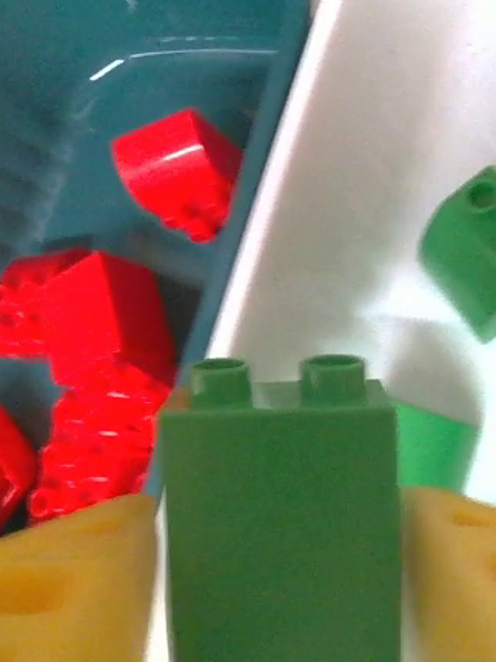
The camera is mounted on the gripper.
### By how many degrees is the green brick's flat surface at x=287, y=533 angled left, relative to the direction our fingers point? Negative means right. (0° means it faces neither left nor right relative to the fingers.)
1

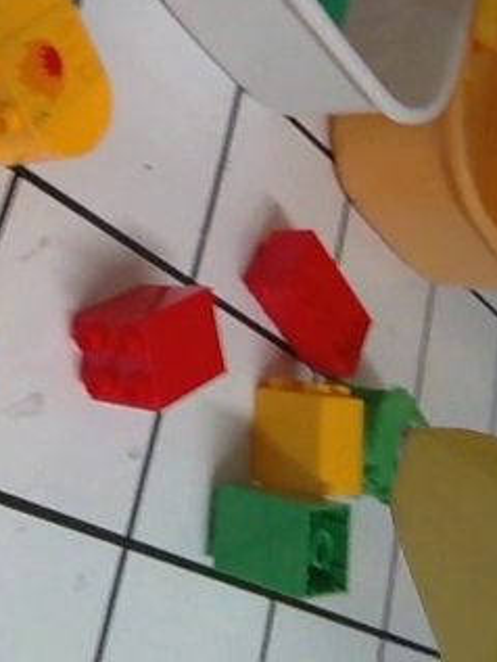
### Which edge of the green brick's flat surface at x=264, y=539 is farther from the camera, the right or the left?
The left edge

